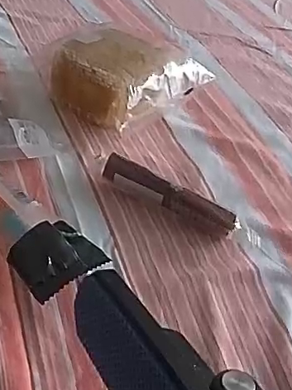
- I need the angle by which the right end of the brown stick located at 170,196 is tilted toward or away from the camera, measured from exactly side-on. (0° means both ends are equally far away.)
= 4° toward the camera.
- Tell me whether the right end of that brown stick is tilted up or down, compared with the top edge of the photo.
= Down.
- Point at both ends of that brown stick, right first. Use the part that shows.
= 235,229 and 103,164
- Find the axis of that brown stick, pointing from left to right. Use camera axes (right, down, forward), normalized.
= x=0.90, y=0.43, z=-0.11
